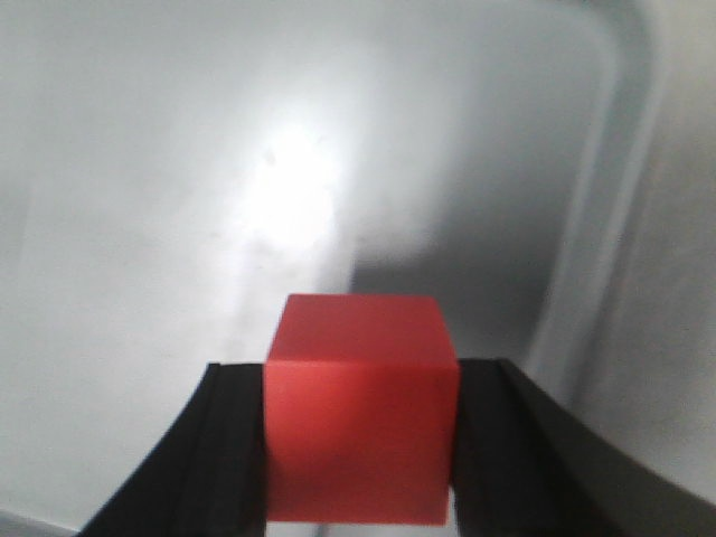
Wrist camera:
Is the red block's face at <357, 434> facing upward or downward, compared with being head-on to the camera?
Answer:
Downward.
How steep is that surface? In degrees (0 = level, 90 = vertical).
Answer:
9 degrees.
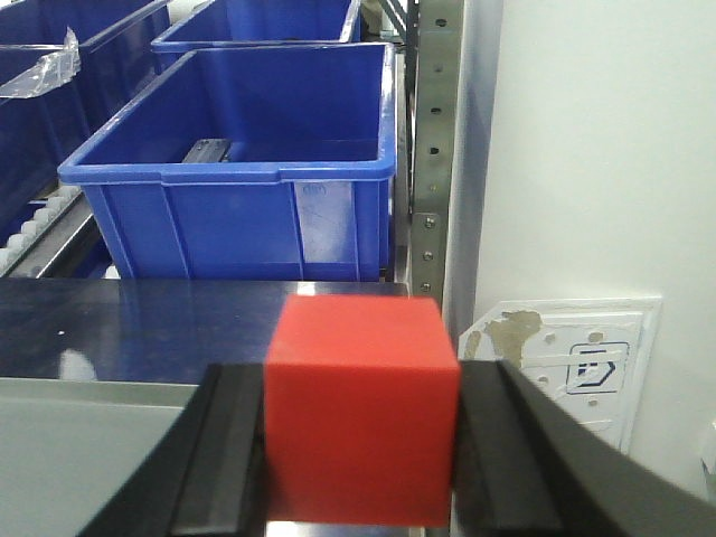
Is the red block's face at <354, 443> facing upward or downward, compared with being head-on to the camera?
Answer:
Downward.
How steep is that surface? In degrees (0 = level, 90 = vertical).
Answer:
88 degrees.
